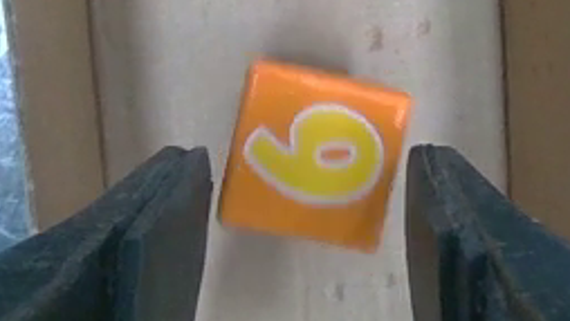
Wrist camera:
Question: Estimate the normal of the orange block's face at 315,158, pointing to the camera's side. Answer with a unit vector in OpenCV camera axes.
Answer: (0.03, 0.30, -0.95)

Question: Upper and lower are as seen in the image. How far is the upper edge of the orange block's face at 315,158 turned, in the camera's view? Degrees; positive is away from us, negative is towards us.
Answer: -17

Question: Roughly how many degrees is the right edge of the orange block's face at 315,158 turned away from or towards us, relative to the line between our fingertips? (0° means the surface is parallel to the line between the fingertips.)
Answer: Away from us by 4 degrees

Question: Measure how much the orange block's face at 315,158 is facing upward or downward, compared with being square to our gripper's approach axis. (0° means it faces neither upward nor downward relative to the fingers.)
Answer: Upward by 39 degrees

